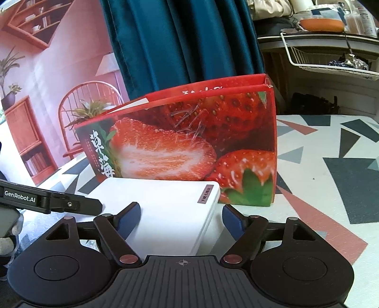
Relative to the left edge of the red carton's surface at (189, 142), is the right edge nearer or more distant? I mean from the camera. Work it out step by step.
Normal (right, down, forward): (-0.39, 0.46, -0.79)
Result: nearer
